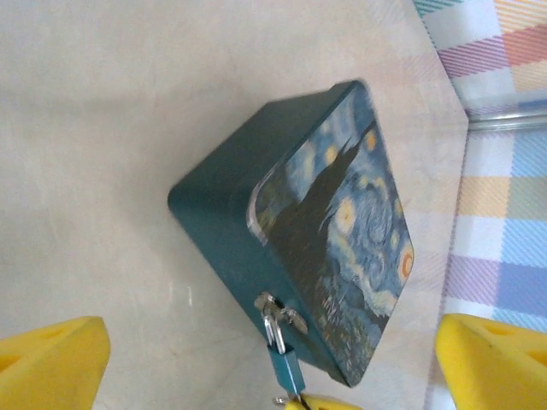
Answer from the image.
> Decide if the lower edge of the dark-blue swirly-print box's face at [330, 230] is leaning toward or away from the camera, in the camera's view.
away
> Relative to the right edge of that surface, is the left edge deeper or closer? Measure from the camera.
closer
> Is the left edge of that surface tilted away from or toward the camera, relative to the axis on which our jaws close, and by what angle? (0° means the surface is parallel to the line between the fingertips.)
toward by 46 deg
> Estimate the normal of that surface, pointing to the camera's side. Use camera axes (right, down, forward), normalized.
x=0.73, y=0.07, z=-0.68
